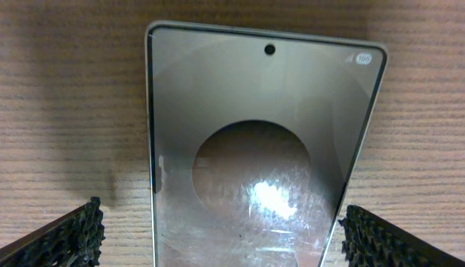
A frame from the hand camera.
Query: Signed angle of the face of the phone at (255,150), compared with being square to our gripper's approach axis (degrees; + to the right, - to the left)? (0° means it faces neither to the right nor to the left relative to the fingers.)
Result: 2
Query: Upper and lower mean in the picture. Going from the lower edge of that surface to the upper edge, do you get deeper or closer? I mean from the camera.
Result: Closer.
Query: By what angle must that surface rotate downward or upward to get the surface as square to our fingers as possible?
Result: Turn it 5° downward.
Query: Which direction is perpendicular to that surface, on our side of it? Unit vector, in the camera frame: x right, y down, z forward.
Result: x=0.04, y=0.36, z=-0.93
